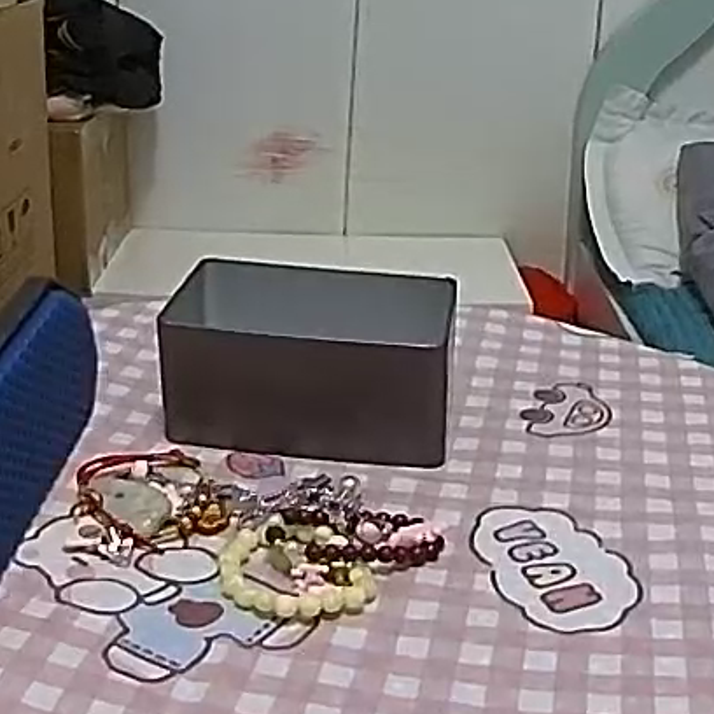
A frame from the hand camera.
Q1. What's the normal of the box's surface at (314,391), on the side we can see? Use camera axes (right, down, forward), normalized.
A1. (-0.13, 0.41, -0.90)

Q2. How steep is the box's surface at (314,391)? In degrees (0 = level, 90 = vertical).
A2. 89°

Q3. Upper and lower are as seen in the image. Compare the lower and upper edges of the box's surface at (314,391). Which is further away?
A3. the lower edge

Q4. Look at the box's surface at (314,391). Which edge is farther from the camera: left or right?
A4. the left edge

